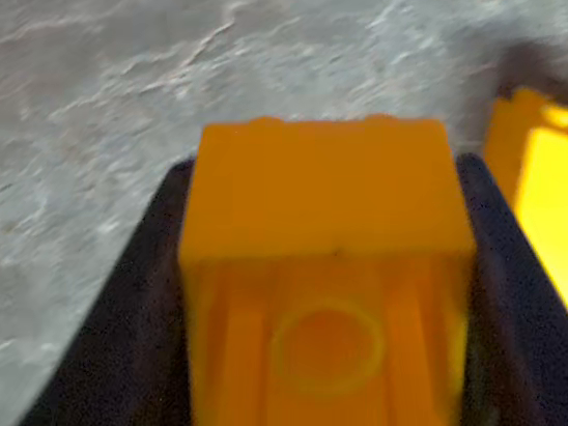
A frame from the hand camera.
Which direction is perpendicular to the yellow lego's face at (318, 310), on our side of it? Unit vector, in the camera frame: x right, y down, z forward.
x=-0.05, y=0.03, z=-1.00
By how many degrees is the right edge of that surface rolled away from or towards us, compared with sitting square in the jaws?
1° towards us.
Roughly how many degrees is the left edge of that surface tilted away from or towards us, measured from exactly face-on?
1° away from us.
